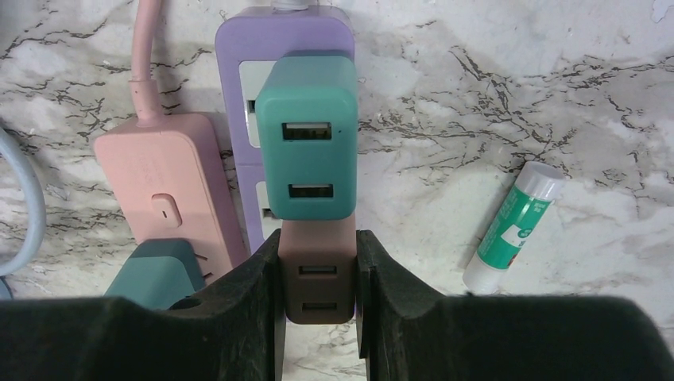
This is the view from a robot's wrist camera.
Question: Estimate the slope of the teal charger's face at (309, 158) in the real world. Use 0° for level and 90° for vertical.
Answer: 2°

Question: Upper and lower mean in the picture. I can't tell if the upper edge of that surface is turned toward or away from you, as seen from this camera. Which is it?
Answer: toward

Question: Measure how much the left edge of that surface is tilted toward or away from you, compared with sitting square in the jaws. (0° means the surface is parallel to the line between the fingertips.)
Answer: 2° toward

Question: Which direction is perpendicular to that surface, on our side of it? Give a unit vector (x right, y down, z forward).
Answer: [0.04, 0.53, -0.85]

